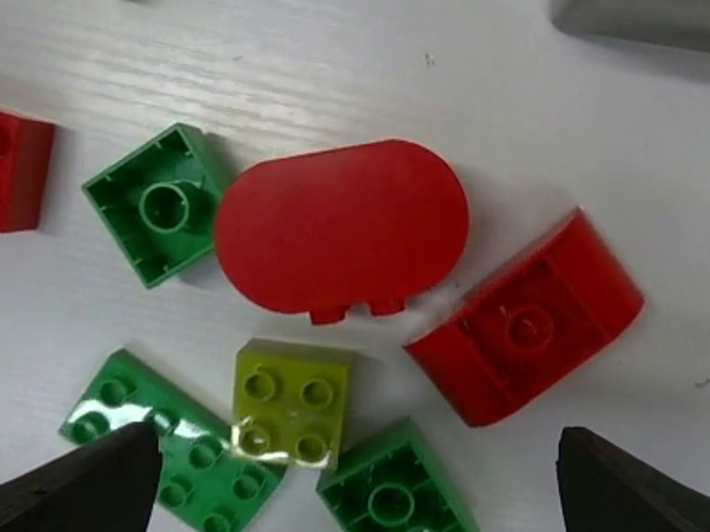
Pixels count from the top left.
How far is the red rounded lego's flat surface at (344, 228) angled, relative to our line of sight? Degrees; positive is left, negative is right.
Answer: 6
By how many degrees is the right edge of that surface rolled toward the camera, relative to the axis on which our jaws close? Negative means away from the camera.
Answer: 2
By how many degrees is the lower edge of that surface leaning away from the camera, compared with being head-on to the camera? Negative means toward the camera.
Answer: 5
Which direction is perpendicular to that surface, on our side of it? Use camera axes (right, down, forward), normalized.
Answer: (-0.08, 0.14, -0.99)
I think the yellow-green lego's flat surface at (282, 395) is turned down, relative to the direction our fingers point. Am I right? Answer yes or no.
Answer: no
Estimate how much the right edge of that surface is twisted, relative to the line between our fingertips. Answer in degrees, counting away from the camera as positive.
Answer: -1
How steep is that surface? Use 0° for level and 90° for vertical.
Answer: 3°
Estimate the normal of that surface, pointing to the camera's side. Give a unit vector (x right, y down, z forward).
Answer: (-0.06, 0.06, -1.00)
